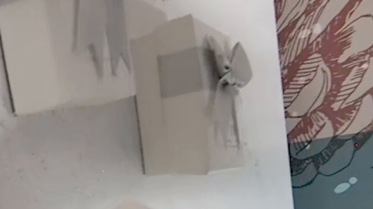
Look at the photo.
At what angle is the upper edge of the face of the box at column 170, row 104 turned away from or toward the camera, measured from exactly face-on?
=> 3 degrees away.
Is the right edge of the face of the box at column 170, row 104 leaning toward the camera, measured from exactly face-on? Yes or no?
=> Yes.
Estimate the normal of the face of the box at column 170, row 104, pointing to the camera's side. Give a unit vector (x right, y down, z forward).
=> x=-0.36, y=-0.04, z=-0.93
